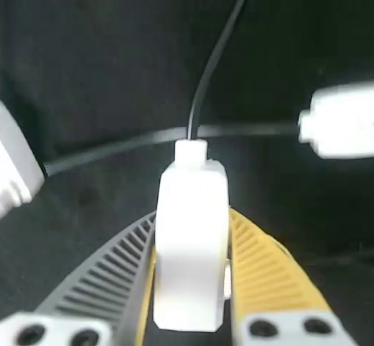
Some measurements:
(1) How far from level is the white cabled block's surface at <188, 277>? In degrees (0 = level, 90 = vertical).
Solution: 11°.
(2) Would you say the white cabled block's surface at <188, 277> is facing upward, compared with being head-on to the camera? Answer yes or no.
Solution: No.
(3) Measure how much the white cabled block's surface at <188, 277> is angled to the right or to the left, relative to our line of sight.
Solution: 7° left.
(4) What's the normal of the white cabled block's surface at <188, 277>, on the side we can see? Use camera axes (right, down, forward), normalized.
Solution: [-0.12, 0.23, -0.97]
